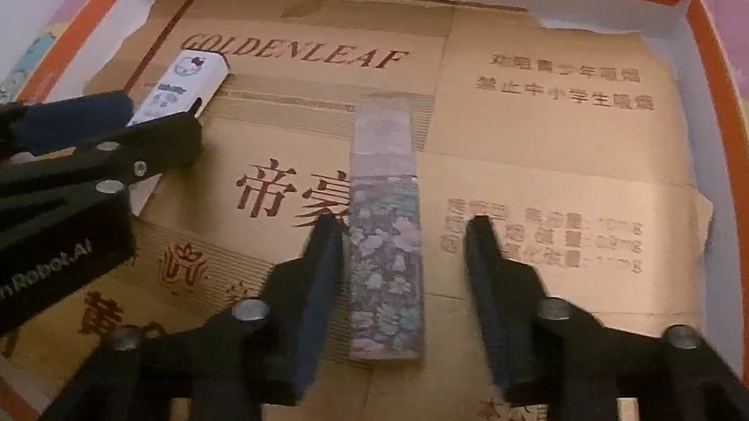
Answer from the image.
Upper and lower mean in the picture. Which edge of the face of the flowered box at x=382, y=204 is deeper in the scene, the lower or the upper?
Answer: the upper edge
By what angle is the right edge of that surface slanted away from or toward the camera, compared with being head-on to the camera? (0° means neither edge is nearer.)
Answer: 13° toward the camera
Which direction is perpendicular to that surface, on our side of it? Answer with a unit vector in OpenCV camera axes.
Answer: x=-0.23, y=-0.35, z=-0.91
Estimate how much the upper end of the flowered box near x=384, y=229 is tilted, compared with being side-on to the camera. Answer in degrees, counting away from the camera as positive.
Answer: 20
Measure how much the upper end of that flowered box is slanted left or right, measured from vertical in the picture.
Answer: 1° left
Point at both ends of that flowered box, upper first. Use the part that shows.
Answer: x=383, y=95 and x=386, y=362
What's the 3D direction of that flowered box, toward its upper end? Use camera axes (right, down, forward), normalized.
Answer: x=0.00, y=-0.94, z=0.35
